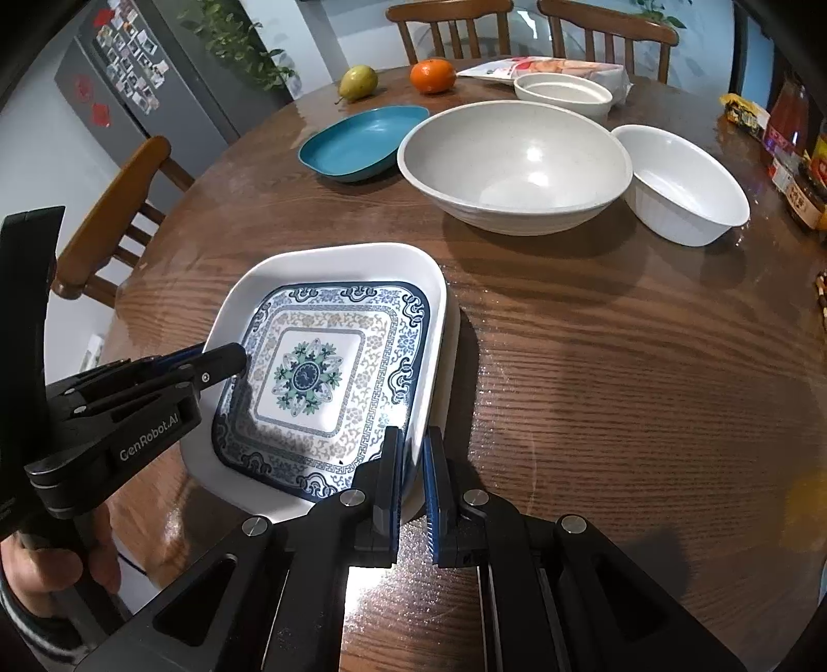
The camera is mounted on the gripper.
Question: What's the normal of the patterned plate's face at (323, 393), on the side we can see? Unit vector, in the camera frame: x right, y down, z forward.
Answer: x=-0.24, y=-0.46, z=-0.86

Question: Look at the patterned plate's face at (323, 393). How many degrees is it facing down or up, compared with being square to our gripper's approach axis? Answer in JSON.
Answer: {"direction": "up", "degrees": 40}

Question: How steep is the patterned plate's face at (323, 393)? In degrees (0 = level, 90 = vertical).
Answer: 1 degree.

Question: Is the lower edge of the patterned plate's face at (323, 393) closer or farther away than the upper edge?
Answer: Closer.

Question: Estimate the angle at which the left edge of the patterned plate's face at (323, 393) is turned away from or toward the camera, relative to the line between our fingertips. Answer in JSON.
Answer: {"direction": "away", "degrees": 14}

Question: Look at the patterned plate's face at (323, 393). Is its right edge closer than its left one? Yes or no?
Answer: Yes.

